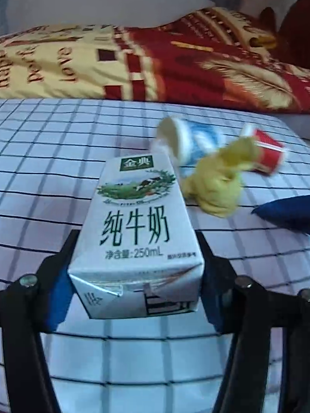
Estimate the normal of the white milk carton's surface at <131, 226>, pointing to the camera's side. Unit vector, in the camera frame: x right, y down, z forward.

x=-0.08, y=-0.84, z=-0.54

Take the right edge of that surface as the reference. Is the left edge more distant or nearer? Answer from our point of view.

More distant

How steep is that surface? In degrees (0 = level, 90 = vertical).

19 deg

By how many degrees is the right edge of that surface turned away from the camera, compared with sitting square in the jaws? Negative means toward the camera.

-7

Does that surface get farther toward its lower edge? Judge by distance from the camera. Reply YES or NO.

NO

